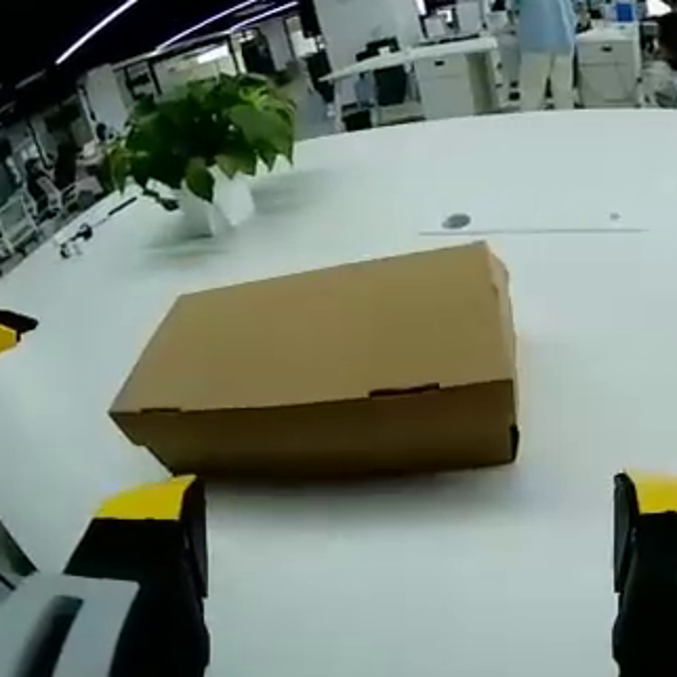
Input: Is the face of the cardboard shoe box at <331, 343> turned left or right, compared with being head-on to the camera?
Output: Left
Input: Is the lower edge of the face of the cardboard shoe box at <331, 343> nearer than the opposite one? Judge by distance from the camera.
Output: Yes
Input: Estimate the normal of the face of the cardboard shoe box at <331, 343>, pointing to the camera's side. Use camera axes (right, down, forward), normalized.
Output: [-0.31, -0.74, -0.60]
